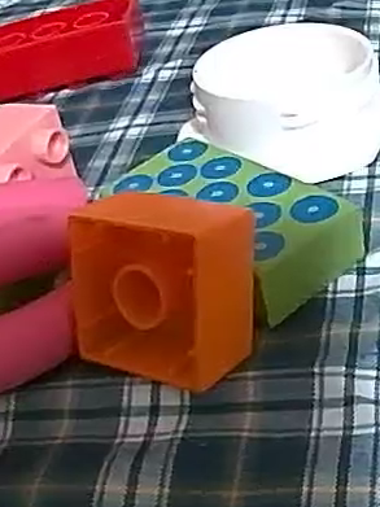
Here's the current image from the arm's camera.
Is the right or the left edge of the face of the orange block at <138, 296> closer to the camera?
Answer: the right edge
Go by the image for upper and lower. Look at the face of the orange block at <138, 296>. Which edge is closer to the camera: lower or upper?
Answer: the upper edge
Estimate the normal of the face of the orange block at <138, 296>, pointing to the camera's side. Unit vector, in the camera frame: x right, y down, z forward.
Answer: x=-0.55, y=0.29, z=-0.78
